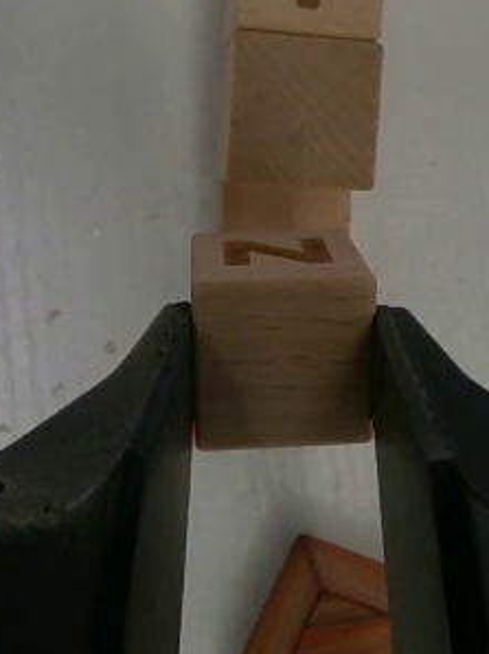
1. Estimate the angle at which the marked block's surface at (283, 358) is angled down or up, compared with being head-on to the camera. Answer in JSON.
{"direction": "down", "degrees": 17}
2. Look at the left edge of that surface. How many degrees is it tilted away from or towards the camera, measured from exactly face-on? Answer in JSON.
{"direction": "towards", "degrees": 4}
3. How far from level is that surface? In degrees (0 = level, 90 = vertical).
4 deg
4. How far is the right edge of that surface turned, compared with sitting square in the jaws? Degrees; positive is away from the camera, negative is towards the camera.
5
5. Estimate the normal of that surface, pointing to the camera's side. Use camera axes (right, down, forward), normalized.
(0.03, 0.26, -0.97)
